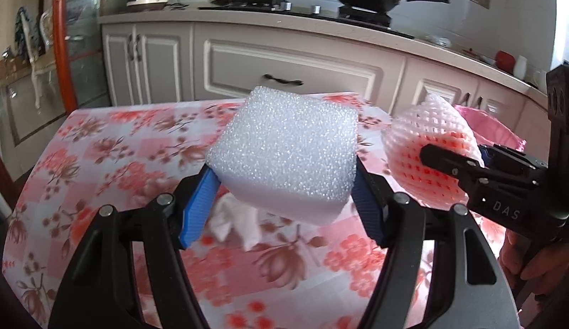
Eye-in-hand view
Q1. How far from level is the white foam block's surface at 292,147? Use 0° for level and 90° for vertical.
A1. 21 degrees

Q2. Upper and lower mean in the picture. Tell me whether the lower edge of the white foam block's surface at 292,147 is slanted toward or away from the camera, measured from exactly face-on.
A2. toward the camera

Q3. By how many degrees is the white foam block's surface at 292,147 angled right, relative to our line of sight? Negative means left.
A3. 7

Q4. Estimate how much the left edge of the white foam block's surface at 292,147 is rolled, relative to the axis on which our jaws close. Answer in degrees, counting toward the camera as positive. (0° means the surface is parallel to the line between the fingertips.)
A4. 3

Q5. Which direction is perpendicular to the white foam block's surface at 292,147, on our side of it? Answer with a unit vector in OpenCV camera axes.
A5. (0.08, -0.47, -0.88)

